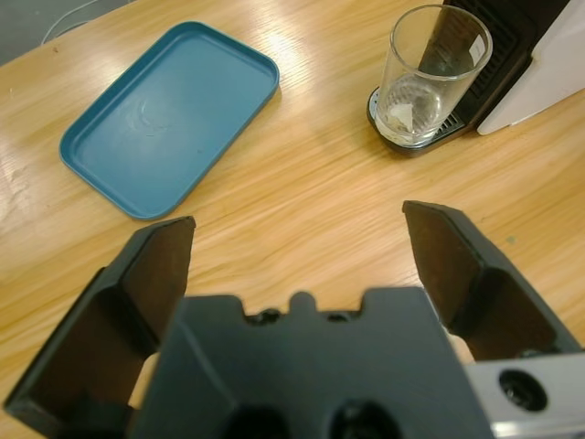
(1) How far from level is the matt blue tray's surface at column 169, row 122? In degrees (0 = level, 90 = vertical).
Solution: 0°
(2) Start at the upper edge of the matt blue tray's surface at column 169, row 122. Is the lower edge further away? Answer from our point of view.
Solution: No
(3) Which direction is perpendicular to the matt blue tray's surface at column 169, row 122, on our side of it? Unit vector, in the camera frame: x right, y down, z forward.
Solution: (-0.07, -0.31, -0.95)
